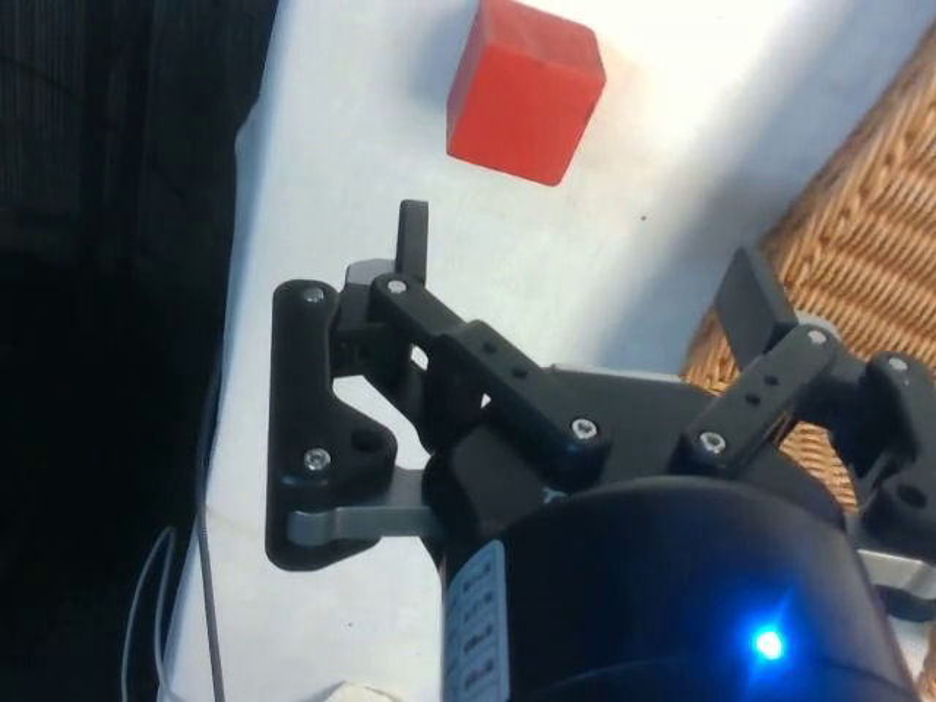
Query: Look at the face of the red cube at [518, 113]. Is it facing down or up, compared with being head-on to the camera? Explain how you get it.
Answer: Normal (right, down, forward): x=-0.01, y=0.66, z=-0.75
Result: Down.
